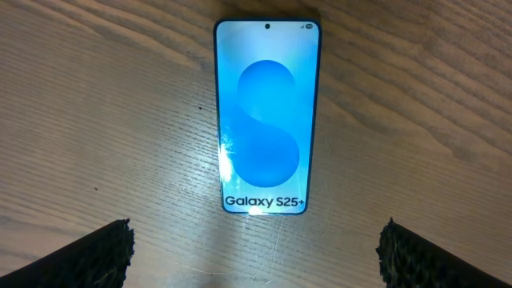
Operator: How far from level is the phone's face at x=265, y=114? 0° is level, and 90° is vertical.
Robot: 1 degree
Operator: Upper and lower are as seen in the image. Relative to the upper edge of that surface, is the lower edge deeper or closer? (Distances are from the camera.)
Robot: deeper
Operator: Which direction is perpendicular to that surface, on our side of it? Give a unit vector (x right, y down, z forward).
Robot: (-0.02, 0.34, -0.94)
